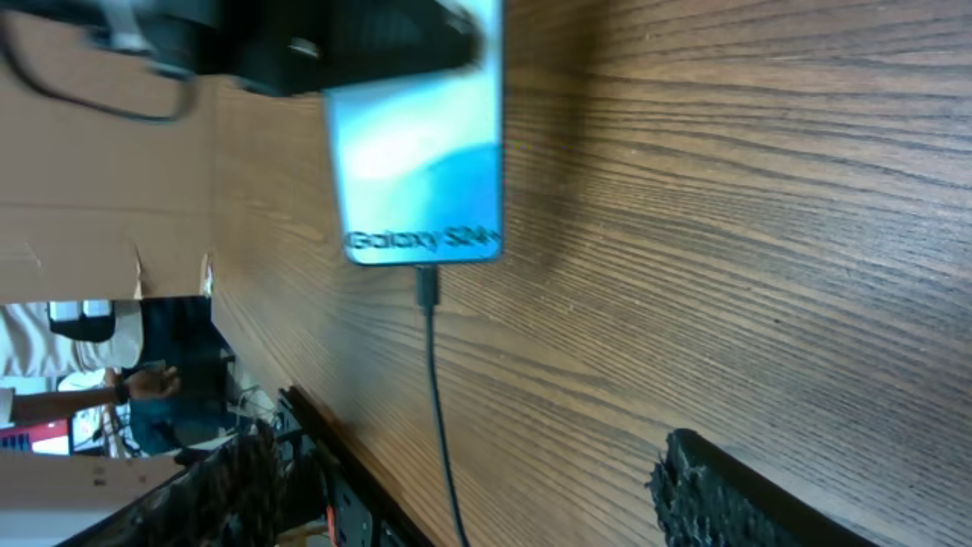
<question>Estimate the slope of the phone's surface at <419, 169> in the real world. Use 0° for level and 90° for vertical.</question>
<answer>49°</answer>
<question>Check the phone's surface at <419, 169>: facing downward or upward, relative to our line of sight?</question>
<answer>down</answer>
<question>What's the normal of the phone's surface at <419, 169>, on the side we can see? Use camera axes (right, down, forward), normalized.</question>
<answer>x=-0.02, y=0.37, z=-0.93</answer>
